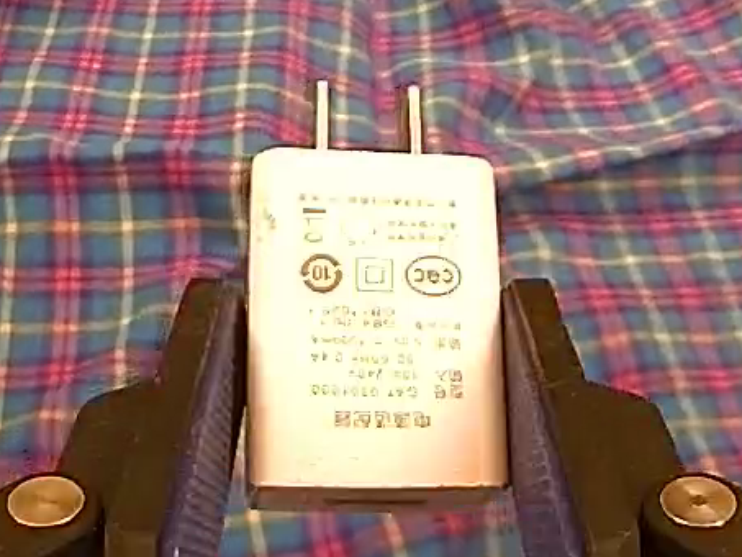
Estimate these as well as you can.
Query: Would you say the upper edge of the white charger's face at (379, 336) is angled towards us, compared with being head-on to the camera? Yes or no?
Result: No.
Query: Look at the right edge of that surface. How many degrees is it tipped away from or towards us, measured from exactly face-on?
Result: 6 degrees away.
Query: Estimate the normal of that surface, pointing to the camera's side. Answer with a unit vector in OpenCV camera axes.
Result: [0.10, -0.26, -0.96]
